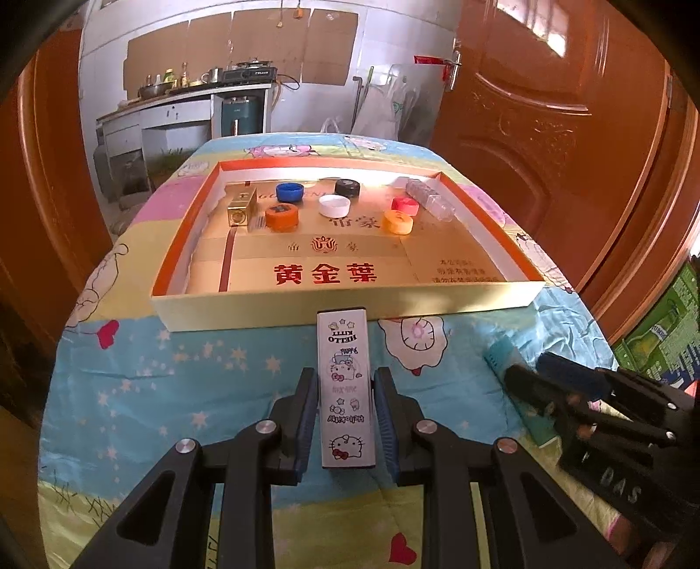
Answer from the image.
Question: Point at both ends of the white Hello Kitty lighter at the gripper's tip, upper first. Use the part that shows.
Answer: 340,309 and 350,468

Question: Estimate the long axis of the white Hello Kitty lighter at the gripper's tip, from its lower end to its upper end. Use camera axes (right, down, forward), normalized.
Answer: x=-0.07, y=-0.88, z=0.47

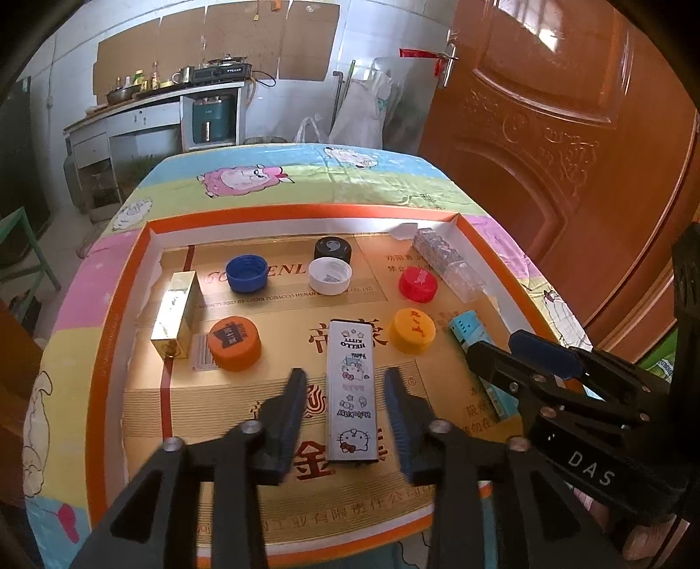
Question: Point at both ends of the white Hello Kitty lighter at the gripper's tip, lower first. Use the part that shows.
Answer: 353,461 and 349,319

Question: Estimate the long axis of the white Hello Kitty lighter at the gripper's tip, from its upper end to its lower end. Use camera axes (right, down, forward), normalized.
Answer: x=0.02, y=0.77, z=-0.63

